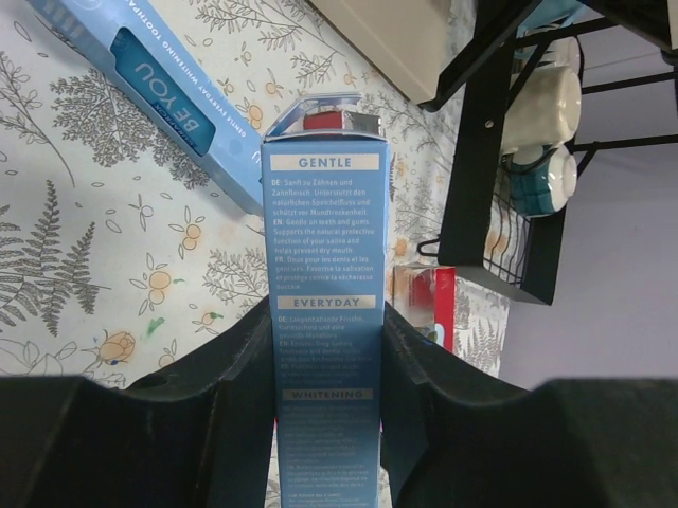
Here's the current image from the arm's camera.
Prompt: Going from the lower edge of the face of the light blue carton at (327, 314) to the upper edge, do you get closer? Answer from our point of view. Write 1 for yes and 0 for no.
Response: 1

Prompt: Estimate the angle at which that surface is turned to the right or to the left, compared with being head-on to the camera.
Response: 0 deg.

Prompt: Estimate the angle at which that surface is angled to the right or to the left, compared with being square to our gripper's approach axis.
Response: To the right by 1 deg.

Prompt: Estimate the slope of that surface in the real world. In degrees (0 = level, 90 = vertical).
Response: 47 deg.

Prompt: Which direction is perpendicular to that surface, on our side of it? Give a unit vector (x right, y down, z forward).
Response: (0.03, 0.30, -0.95)

